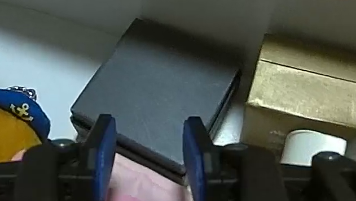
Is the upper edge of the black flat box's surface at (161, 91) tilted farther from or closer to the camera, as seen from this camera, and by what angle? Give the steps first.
Normal (right, down, forward): [-0.01, -0.47, -0.88]
Result: 29 degrees farther from the camera.
